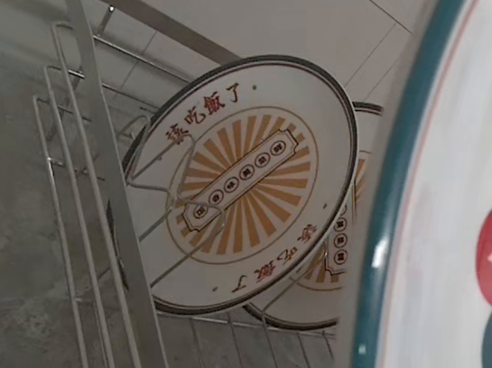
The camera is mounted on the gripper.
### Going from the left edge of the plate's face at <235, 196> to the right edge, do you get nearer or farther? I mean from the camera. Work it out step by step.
Normal (right, down, forward): (-0.50, -0.51, -0.70)
Result: Nearer.

